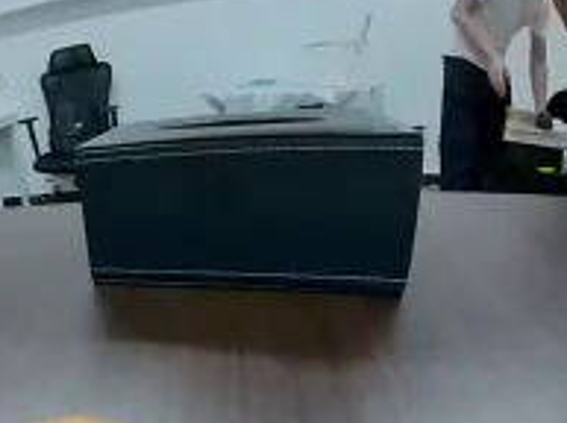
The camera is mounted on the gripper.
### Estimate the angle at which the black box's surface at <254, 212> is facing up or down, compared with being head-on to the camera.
18° down

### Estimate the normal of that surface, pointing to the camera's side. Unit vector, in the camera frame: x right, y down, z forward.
[0.06, 0.30, -0.95]

